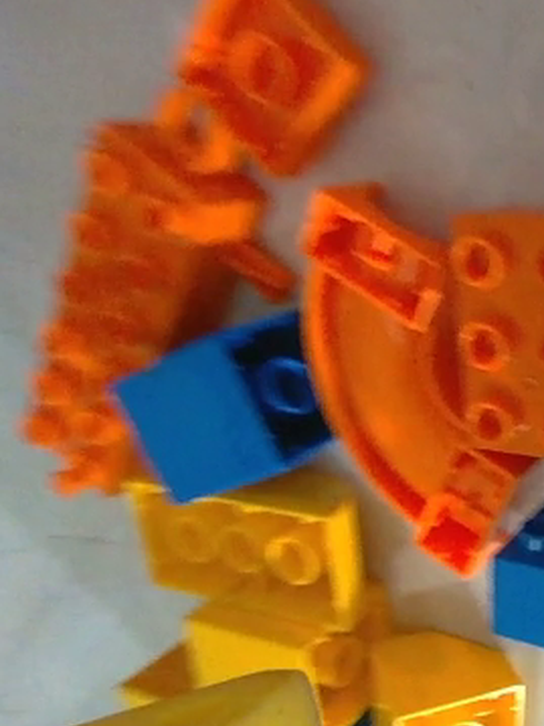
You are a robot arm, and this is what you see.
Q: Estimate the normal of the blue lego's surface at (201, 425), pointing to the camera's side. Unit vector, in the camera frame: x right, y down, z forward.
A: (-0.68, 0.27, -0.68)
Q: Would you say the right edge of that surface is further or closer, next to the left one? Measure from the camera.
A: Closer
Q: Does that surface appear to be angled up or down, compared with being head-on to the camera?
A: Down
